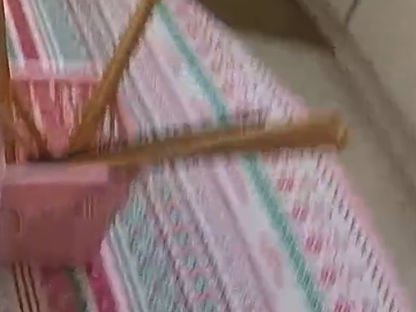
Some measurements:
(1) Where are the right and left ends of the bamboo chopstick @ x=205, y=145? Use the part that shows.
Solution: x=346, y=130 and x=62, y=162
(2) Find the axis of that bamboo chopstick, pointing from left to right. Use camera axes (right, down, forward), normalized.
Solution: [0.82, -0.08, -0.57]
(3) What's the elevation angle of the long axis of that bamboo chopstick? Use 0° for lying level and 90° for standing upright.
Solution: 49°
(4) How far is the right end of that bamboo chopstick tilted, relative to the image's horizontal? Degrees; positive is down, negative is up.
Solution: -6
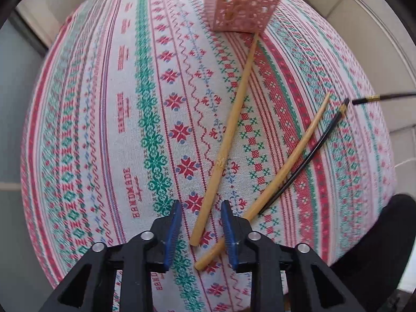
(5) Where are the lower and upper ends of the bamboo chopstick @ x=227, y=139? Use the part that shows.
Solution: x=192, y=245 and x=256, y=33
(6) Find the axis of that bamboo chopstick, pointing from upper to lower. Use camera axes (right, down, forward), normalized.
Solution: [-0.30, 0.93, -0.20]
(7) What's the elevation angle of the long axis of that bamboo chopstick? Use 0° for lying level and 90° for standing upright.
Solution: 1°
